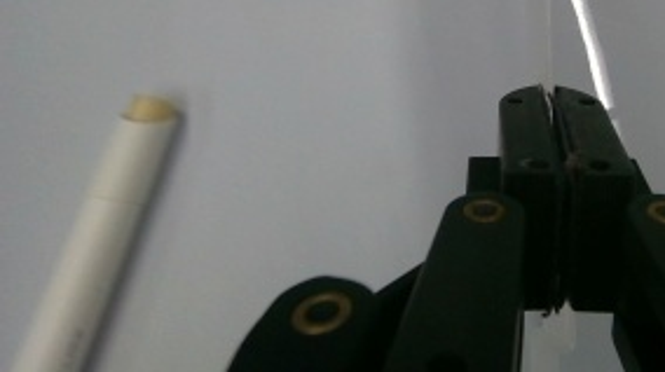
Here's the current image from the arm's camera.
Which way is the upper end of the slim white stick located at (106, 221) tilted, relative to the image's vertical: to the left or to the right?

right

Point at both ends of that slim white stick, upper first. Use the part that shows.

(156, 98) and (42, 370)

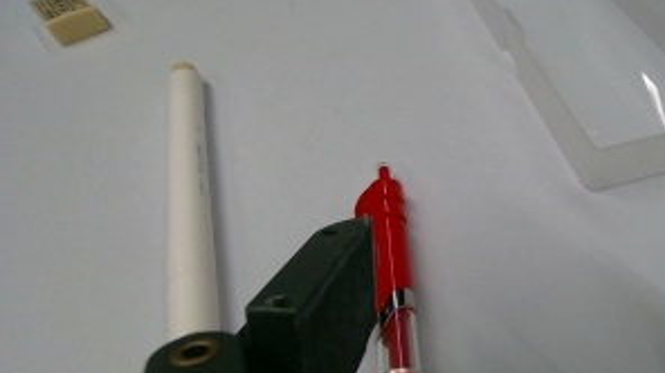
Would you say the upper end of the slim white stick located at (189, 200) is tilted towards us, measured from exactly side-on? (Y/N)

N

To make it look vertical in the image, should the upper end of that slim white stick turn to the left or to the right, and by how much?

turn it right by 2 degrees

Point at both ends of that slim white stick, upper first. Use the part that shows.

(184, 63) and (195, 335)

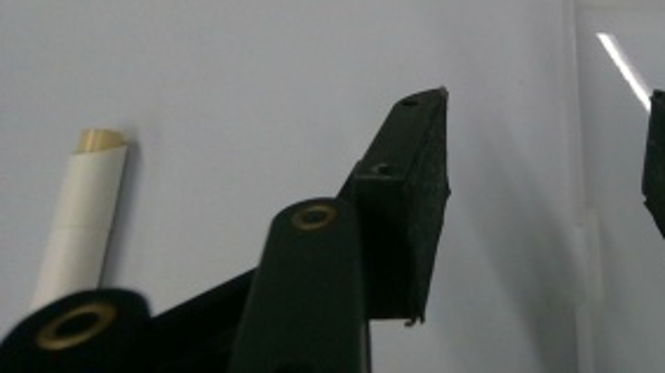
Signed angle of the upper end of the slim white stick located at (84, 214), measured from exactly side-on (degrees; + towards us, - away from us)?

-9

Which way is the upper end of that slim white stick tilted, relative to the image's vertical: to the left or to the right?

right

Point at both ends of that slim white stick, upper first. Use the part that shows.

(105, 131) and (60, 305)

